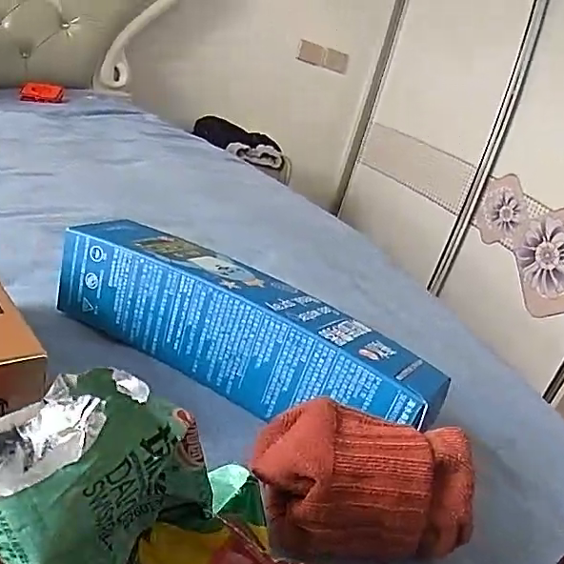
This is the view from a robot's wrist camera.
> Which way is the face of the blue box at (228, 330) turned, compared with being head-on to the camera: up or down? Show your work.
Normal (right, down, forward): [-0.44, 0.11, -0.89]
Result: Down.
